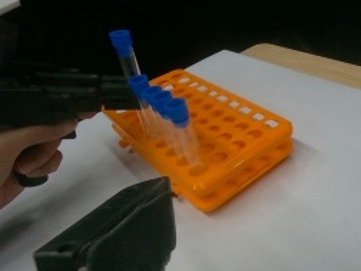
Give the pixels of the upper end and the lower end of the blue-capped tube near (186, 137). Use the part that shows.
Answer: (173, 98) and (198, 174)
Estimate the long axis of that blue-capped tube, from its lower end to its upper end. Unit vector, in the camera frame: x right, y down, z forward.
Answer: [-0.23, -0.72, -0.66]
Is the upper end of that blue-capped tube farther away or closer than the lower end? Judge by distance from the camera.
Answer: Closer.
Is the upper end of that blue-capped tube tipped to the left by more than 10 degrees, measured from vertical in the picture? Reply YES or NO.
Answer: YES
